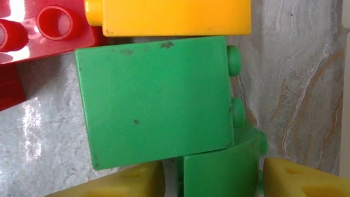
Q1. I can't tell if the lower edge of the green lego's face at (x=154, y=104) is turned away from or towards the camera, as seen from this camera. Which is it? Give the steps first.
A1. Normal (right, down, forward): (0.06, 0.20, -0.98)
Result: Away from the camera.

